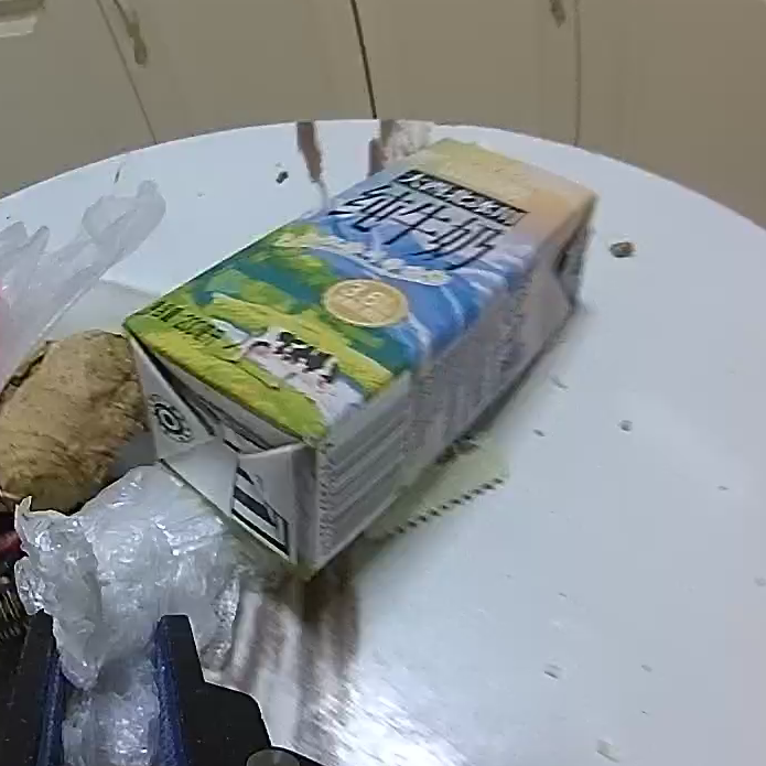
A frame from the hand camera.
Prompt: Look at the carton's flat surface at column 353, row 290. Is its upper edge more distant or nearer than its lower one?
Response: more distant

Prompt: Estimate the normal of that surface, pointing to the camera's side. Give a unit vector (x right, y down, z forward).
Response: (0.08, -0.71, -0.70)

